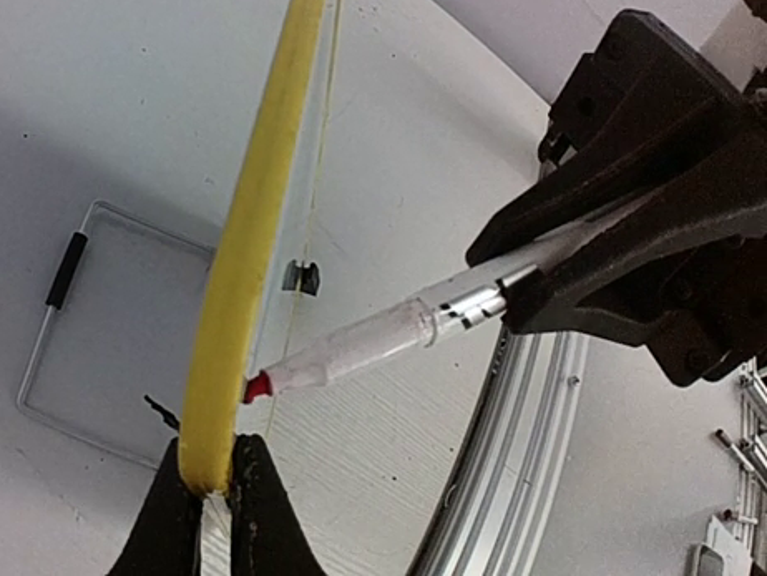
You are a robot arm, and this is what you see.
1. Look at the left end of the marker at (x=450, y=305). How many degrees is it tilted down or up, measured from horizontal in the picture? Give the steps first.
Ends: left (x=241, y=397); right (x=648, y=192)
Result: Down by 27 degrees.
